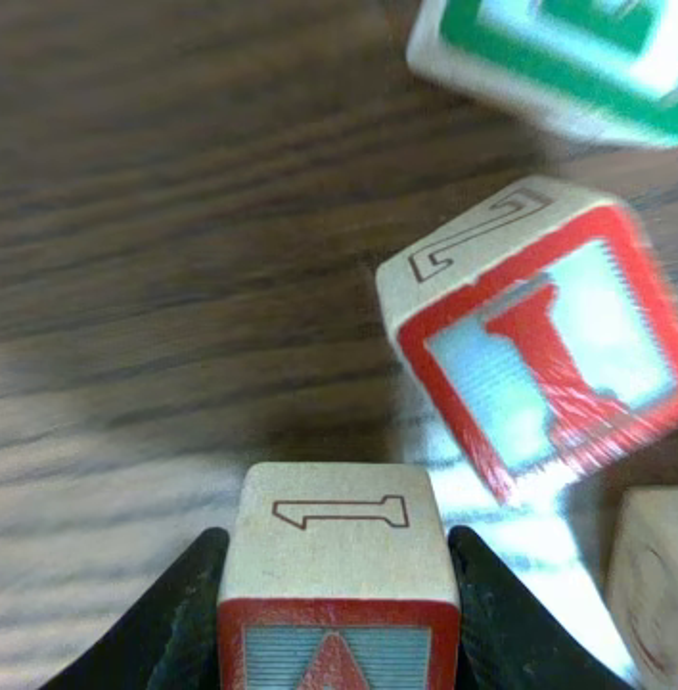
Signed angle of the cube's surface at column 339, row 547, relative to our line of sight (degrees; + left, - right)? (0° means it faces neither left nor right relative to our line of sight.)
-4

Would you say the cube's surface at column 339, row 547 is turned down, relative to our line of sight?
nope

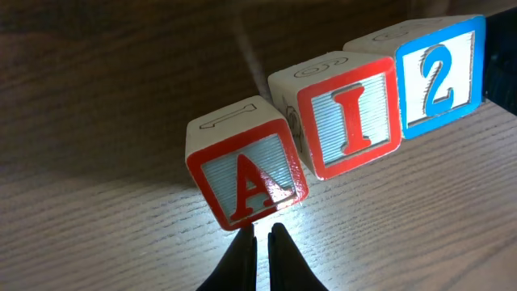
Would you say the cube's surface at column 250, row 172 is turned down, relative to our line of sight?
yep

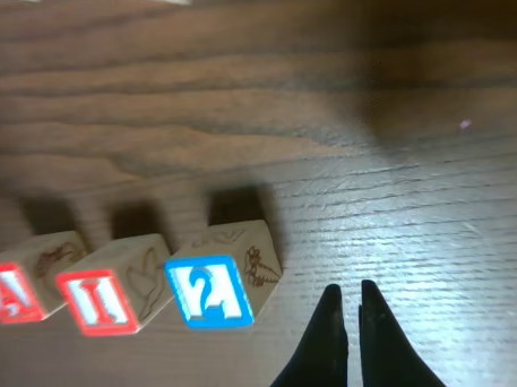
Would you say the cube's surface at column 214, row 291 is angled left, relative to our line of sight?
yep

